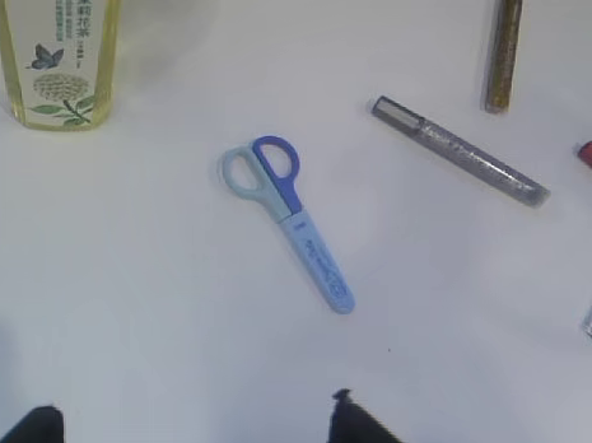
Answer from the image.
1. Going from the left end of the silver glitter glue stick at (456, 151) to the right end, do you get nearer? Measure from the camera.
No.
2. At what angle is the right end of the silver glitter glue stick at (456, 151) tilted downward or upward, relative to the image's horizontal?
31° downward.
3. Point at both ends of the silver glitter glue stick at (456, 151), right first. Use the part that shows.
(543, 202) and (376, 103)
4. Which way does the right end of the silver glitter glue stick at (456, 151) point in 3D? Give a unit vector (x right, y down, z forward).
[0.85, 0.51, 0.13]
